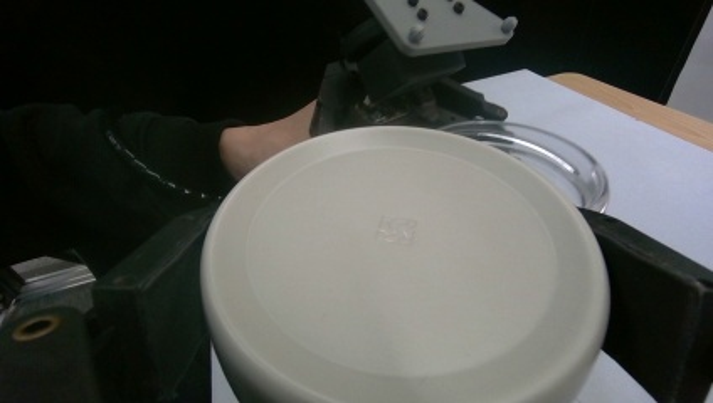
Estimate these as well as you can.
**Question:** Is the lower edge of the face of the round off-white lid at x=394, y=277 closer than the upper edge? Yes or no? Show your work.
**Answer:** Normal (right, down, forward): (0.01, -0.71, -0.71)
Result: yes

